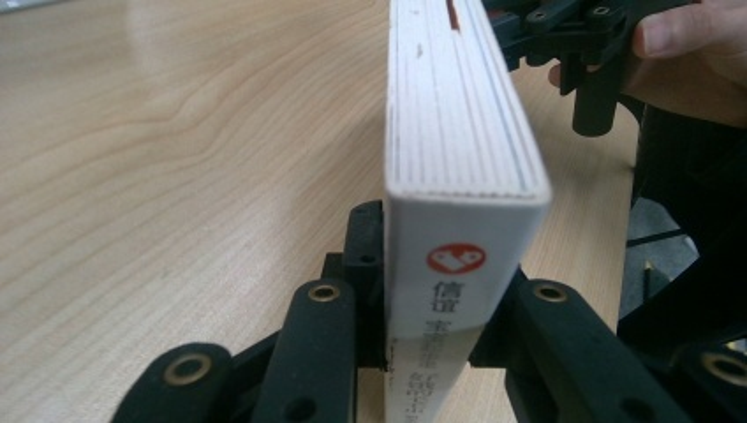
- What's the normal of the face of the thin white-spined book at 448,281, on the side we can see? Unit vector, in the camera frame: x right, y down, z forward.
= x=-0.05, y=0.71, z=-0.70
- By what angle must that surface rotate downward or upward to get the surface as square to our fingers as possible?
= turn it 28° up
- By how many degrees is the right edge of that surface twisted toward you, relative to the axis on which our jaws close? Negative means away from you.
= 3
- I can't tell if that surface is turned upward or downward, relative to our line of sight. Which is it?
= down
